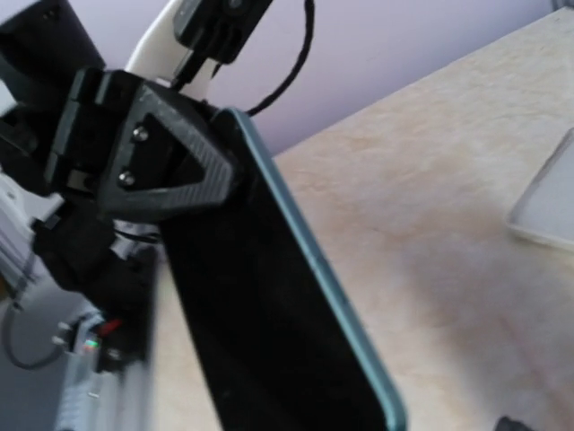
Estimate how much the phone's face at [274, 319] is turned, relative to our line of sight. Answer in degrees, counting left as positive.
46
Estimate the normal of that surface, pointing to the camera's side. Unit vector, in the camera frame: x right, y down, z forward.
x=-0.70, y=-0.22, z=-0.68
